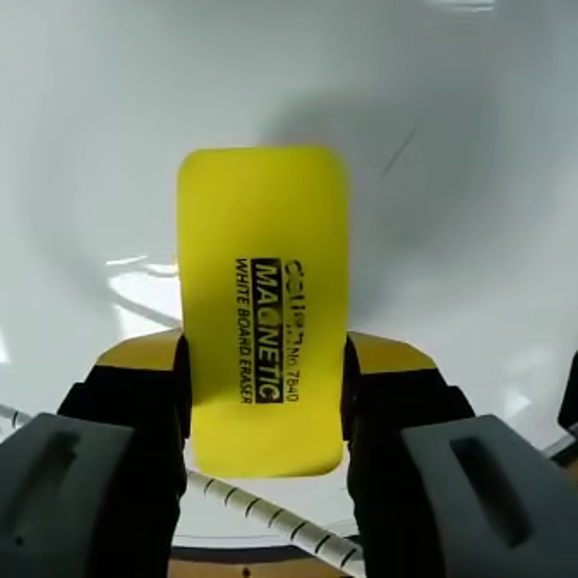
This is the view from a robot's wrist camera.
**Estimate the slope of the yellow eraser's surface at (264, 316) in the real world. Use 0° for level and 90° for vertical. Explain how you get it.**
Normal (right, down, forward): x=0.06, y=0.17, z=-0.98
Up: x=0.00, y=0.25, z=-0.97
Result: 6 degrees.

